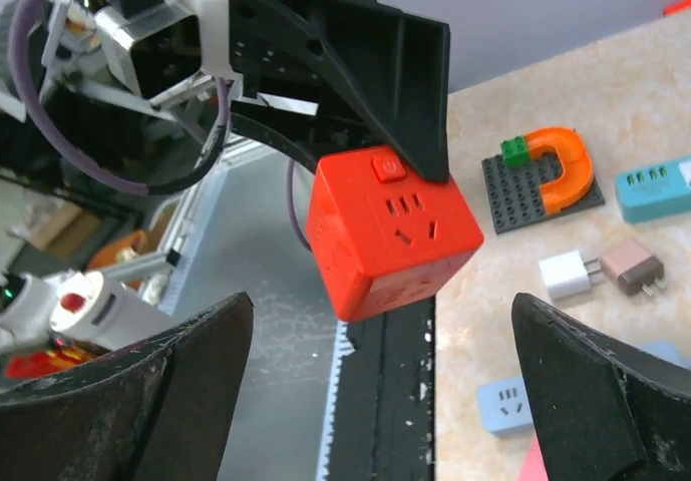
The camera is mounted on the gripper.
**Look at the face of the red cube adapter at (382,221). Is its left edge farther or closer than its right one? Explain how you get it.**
Normal (right, down, forward): x=0.17, y=-0.43, z=-0.88
Result: Closer.

